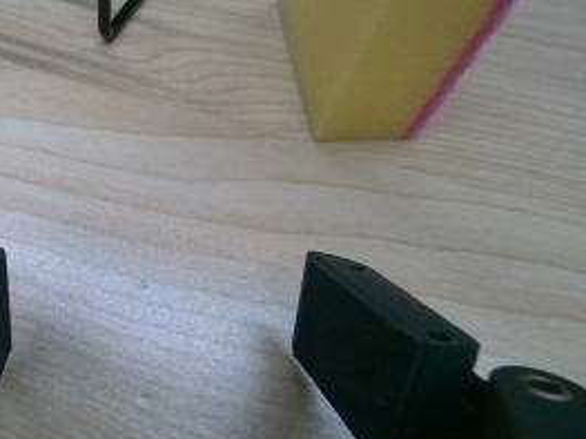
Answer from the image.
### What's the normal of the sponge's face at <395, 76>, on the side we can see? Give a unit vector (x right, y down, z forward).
(0.17, 0.83, -0.52)

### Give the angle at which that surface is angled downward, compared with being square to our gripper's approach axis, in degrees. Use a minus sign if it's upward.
45

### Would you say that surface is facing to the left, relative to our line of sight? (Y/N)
N

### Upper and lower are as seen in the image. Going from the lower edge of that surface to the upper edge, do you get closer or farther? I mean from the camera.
closer

